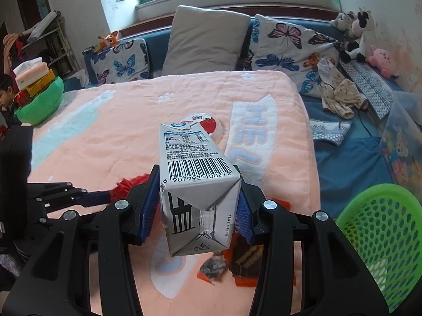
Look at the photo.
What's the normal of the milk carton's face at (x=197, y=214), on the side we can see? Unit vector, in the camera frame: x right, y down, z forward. x=0.26, y=0.45, z=-0.85
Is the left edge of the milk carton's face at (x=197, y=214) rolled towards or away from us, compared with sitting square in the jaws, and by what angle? 10 degrees towards
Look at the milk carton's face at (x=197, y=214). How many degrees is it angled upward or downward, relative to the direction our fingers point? 2 degrees down
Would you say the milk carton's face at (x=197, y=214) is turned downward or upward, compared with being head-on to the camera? down
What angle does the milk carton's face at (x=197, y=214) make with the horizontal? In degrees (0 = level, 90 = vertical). 70 degrees
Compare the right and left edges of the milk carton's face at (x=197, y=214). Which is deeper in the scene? right
